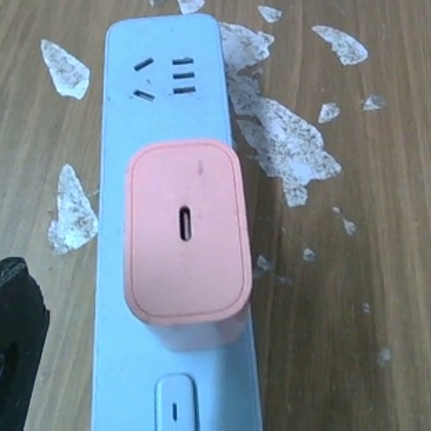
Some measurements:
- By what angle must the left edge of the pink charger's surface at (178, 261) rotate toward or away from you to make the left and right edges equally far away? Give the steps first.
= Normal (right, down, forward): (-0.04, -0.34, -0.94)
Result: turn it 6° toward me
